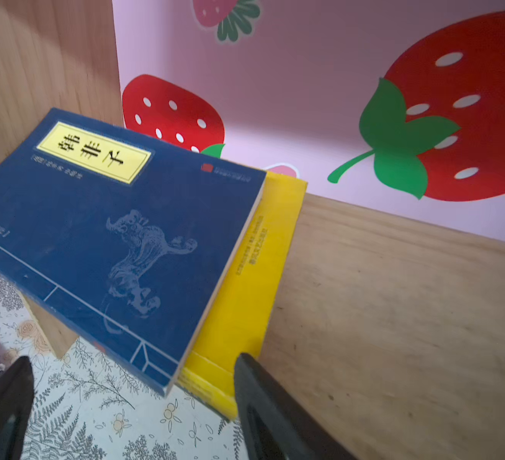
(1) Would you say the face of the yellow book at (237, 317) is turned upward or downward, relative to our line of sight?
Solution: up
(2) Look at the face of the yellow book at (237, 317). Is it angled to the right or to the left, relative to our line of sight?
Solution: right
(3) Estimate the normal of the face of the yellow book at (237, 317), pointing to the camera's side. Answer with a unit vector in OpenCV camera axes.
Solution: x=0.20, y=-0.71, z=-0.67
